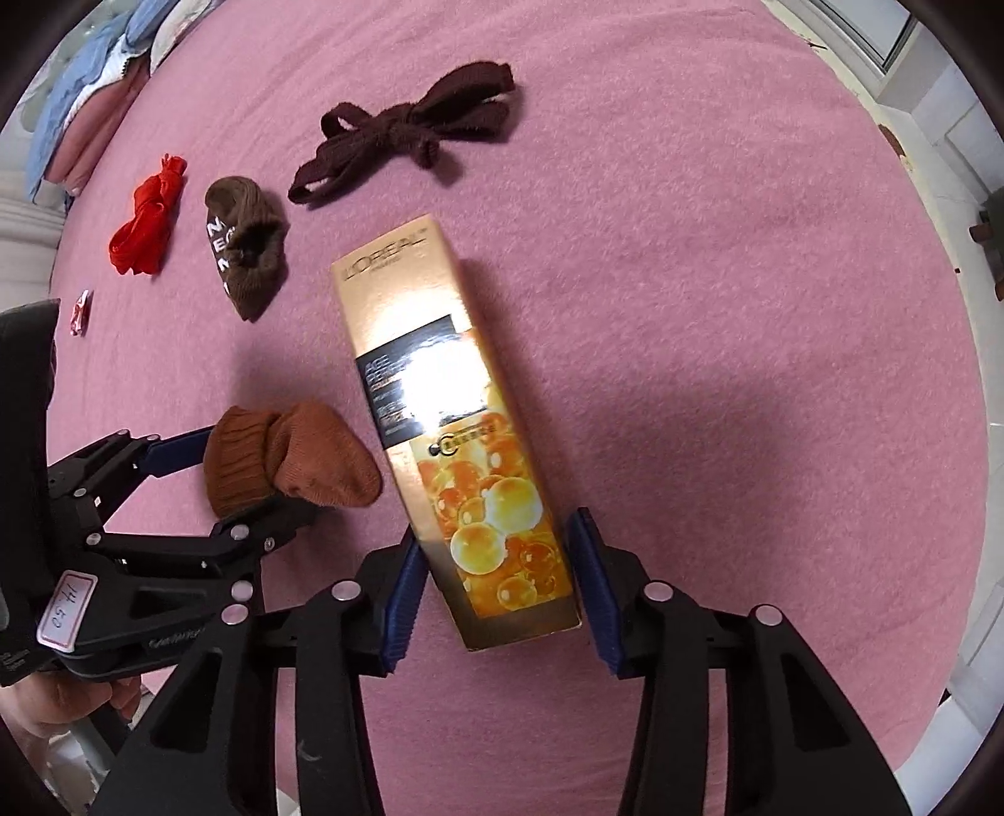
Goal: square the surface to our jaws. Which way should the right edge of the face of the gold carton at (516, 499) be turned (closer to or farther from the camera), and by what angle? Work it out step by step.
Normal (right, down, forward): x=-0.07, y=-0.04, z=-1.00
Line between the fingertips: x=1.00, y=0.00, z=0.01
Result: turn it farther from the camera by 5°
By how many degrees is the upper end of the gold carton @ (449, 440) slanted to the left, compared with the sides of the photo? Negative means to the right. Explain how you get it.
Ends: upper (381, 229); lower (530, 646)
Result: 20
